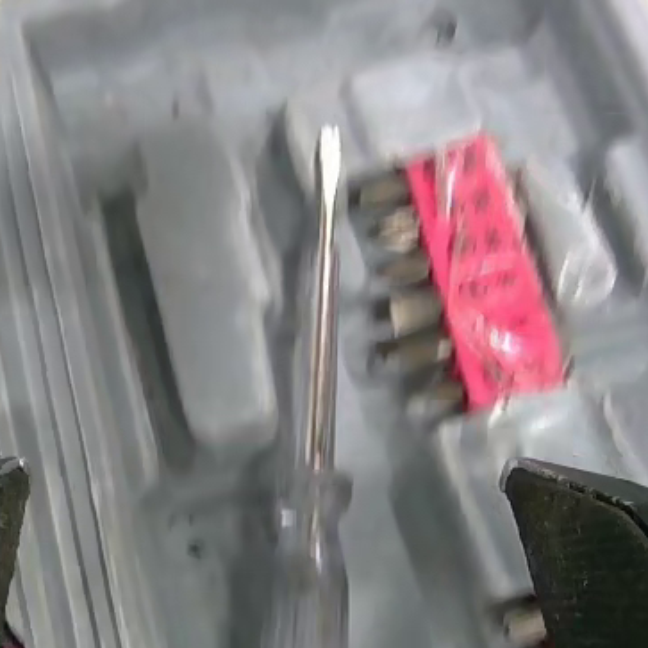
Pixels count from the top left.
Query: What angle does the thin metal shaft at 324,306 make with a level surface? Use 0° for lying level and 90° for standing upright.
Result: 3°
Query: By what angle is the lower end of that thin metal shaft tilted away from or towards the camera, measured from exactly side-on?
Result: 20° towards the camera
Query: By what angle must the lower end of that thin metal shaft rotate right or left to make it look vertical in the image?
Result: Turn it 2° right
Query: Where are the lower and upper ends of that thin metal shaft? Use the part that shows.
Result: 319,472 and 330,127
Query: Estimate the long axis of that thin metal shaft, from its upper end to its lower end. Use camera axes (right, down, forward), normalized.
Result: (-0.02, 0.95, -0.30)
